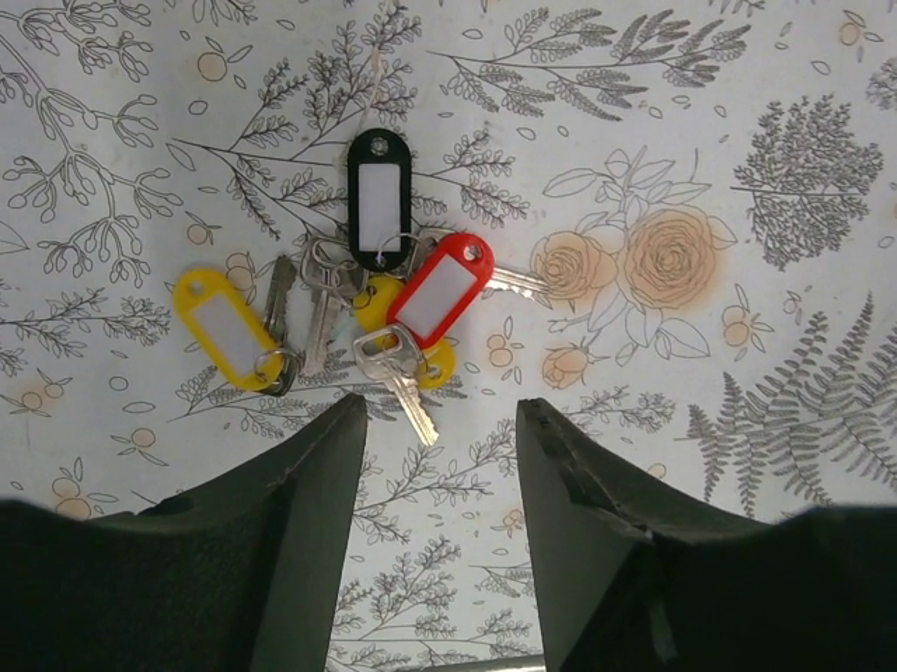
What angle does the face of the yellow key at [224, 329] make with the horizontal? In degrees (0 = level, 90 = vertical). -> 3 degrees
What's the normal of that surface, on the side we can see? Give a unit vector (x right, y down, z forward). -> [0.07, 0.19, -0.98]
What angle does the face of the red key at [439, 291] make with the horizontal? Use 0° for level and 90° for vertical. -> 3 degrees
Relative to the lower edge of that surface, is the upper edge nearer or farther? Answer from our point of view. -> nearer
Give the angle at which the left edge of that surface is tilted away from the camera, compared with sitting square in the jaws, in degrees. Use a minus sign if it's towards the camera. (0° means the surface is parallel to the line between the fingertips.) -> -3
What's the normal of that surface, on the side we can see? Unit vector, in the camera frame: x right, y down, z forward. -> [0.05, 0.28, -0.96]
